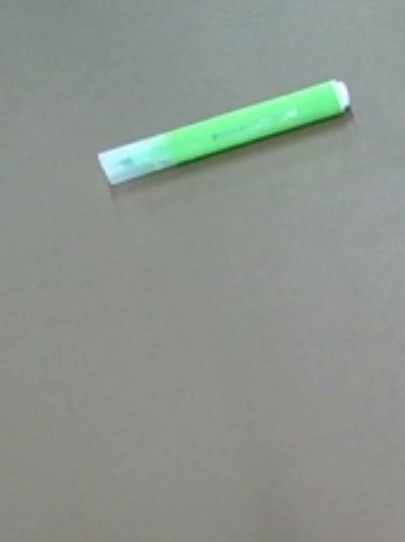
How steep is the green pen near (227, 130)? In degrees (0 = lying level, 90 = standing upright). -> 0°.
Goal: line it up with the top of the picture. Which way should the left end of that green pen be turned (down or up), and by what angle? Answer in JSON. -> {"turn": "up", "degrees": 17}
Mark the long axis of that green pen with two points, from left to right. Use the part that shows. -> (102, 169) and (349, 93)
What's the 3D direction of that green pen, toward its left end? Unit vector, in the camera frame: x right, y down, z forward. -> x=-0.93, y=0.34, z=0.11
